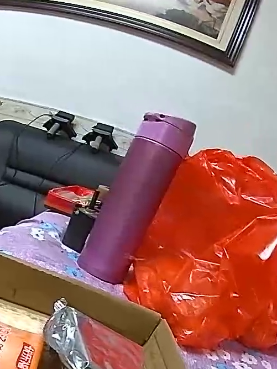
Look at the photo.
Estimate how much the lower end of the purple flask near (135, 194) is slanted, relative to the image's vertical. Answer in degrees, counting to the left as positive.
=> 25
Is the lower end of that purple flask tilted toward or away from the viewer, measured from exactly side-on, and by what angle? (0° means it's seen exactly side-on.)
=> 3 deg toward
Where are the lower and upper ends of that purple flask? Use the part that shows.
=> (96, 277) and (174, 113)
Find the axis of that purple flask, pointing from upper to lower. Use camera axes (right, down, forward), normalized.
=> x=-0.42, y=0.90, z=-0.08
